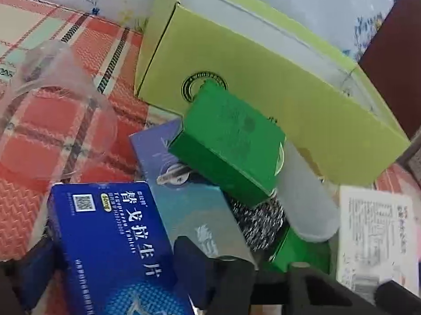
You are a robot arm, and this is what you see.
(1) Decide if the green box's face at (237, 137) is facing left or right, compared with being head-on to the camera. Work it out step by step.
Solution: Normal (right, down, forward): [0.45, -0.56, -0.69]
Result: right
